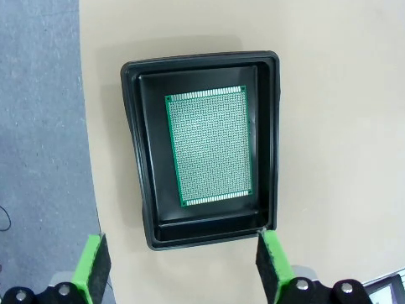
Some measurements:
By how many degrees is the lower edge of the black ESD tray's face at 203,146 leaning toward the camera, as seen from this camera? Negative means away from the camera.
-18
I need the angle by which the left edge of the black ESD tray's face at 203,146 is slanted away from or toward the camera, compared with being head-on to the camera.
9 deg toward
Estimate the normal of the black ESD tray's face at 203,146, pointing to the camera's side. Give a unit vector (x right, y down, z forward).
x=0.15, y=0.33, z=-0.93
